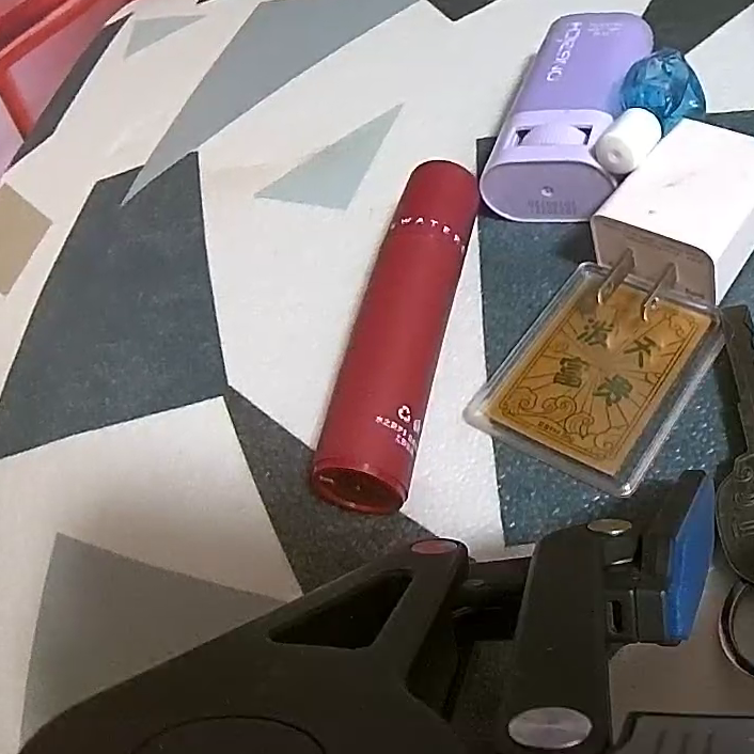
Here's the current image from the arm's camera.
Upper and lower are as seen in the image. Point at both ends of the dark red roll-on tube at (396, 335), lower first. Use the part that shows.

(352, 510) and (453, 163)

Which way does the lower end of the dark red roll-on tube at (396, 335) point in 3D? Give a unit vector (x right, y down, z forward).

x=-0.25, y=0.84, z=-0.47

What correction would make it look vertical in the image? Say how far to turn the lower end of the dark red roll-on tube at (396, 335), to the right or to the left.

Turn it 16° right.

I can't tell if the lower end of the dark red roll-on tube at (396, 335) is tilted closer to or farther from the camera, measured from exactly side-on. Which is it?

Closer.

